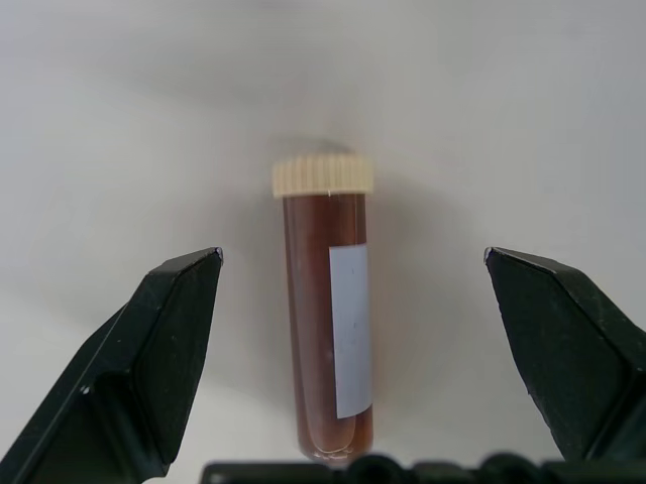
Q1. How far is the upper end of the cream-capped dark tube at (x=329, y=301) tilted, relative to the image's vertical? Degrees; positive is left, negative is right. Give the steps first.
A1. Ends: upper (x=319, y=154); lower (x=341, y=462)
Result: 4

